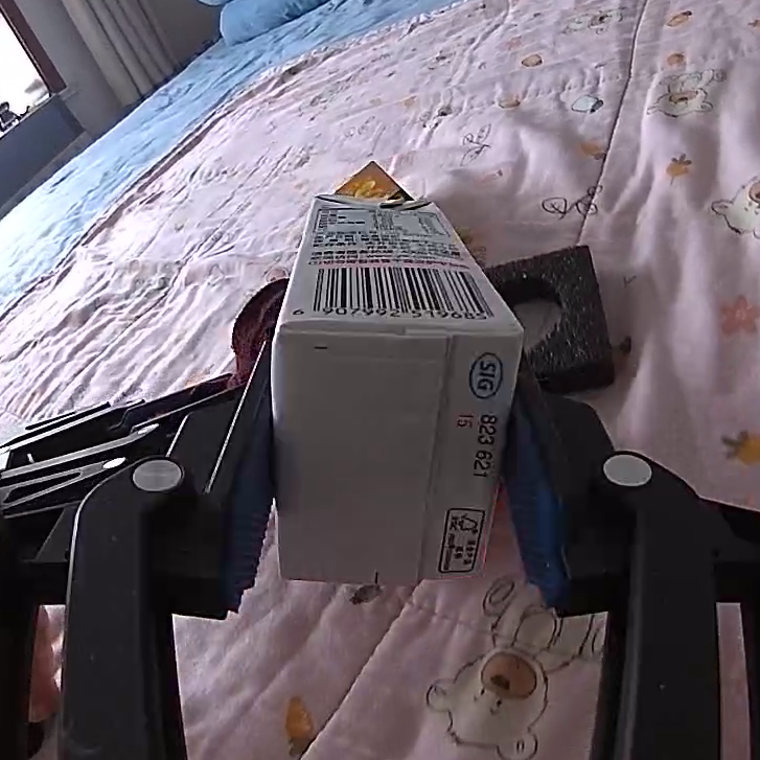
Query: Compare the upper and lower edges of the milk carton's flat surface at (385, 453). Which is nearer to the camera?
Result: The upper edge
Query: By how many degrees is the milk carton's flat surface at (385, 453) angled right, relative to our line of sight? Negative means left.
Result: 0
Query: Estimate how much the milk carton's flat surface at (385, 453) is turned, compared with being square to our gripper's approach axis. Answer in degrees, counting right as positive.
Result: 0
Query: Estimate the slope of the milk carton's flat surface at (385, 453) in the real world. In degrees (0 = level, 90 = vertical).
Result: 75 degrees
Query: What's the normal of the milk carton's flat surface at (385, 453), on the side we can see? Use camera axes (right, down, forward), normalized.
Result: [0.00, 0.43, -0.90]
